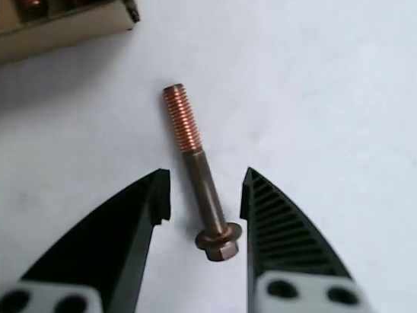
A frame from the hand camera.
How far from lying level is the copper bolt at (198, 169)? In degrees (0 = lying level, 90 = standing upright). 2°
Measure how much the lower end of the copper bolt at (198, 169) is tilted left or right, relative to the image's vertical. 17° right
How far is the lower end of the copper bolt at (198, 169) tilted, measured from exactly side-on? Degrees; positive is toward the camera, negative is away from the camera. -14
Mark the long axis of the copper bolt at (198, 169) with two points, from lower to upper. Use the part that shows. (225, 260) and (173, 85)
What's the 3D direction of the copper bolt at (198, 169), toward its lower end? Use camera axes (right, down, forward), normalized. [0.27, 0.94, 0.20]
